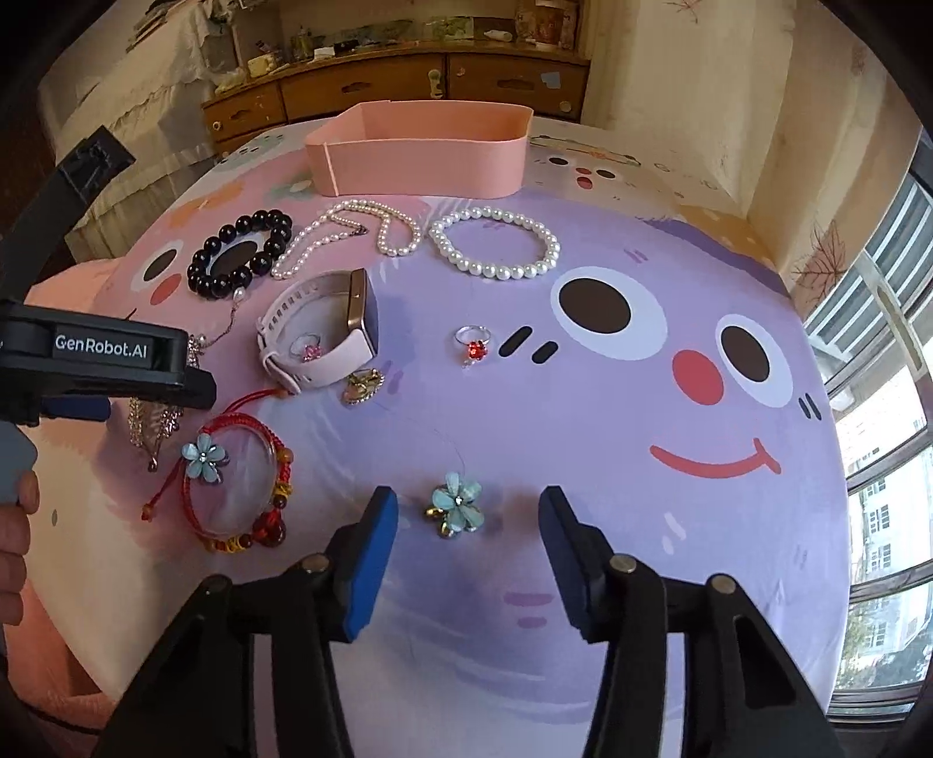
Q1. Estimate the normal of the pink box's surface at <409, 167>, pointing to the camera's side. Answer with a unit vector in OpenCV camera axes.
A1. (-0.19, 0.84, -0.51)

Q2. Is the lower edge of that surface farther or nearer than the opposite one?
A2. farther

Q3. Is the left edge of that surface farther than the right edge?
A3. yes

